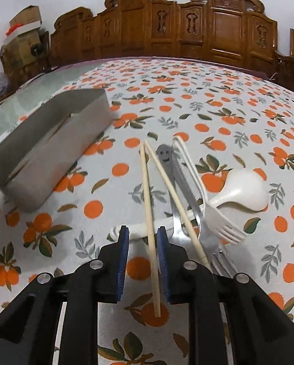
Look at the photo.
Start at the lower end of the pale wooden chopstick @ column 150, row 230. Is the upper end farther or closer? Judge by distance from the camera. farther
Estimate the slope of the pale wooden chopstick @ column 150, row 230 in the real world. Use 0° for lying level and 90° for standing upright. 1 deg
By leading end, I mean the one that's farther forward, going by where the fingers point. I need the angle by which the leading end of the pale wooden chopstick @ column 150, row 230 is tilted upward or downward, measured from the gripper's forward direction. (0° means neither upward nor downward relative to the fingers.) 40 deg up
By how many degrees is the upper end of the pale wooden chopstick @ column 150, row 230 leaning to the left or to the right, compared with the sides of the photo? 6 deg left
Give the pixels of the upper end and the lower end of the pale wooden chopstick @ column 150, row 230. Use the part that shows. column 141, row 143 and column 158, row 317
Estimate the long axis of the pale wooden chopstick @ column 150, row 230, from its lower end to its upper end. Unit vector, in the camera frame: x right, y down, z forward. [-0.09, -0.79, 0.60]
